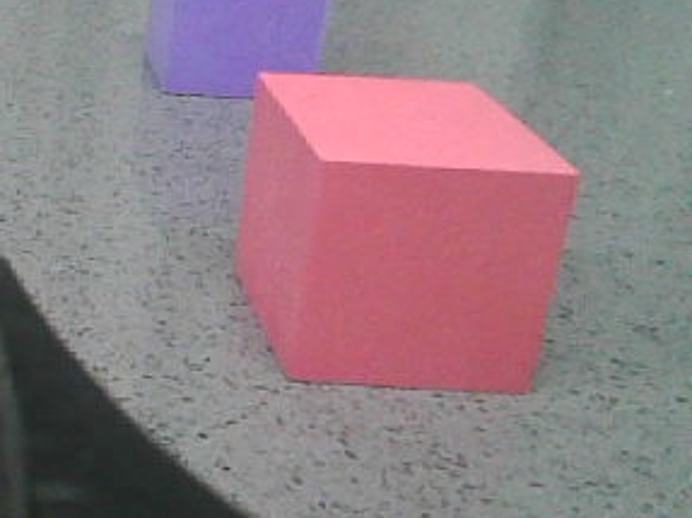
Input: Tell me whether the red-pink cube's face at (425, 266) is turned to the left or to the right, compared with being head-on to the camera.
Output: right
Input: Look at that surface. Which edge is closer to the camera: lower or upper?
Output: upper
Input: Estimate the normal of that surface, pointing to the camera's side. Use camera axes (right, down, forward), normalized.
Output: x=0.26, y=0.47, z=-0.84
